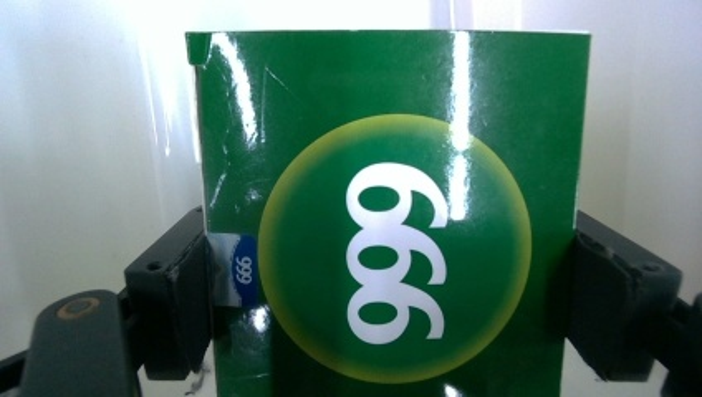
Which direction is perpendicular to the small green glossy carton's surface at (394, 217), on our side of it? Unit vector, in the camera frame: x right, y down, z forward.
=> x=0.01, y=0.12, z=-0.99
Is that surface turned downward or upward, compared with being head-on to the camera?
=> downward
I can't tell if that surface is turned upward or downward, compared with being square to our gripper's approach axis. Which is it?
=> upward
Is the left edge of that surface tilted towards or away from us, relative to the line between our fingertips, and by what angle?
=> 0 degrees
